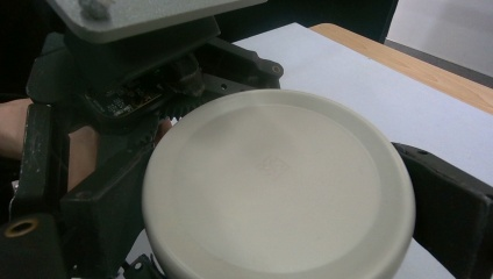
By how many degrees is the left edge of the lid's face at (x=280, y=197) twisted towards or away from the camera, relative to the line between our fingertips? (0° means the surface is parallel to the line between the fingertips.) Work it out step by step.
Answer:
Normal (right, down, forward): x=-0.01, y=-0.67, z=-0.74
Line between the fingertips: x=1.00, y=0.01, z=0.01
Result: Away from the camera by 1°.
